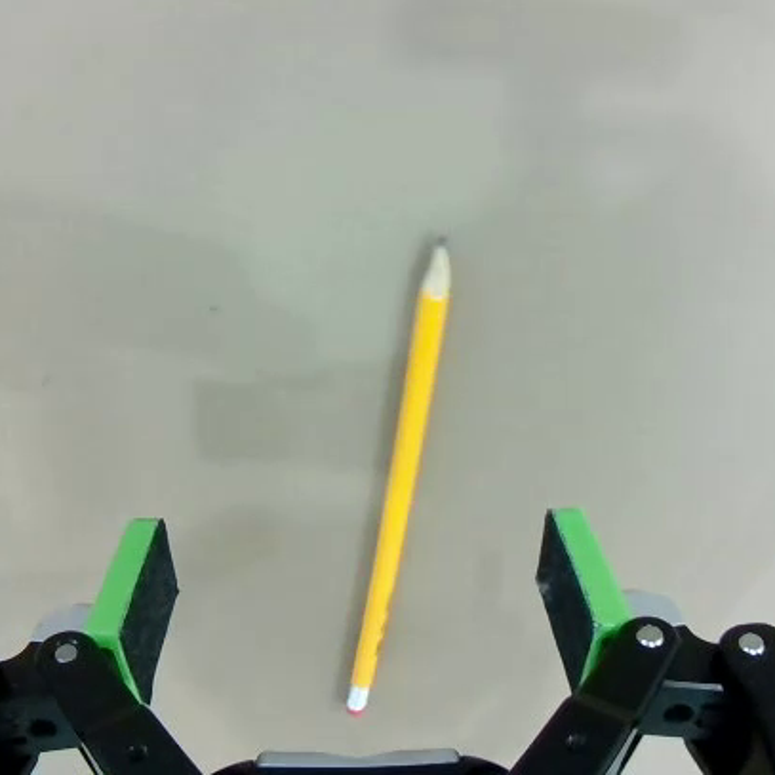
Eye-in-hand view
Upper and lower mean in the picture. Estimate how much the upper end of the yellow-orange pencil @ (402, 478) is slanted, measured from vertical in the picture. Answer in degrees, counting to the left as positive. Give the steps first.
Ends: upper (441, 240); lower (356, 714)
Result: -10
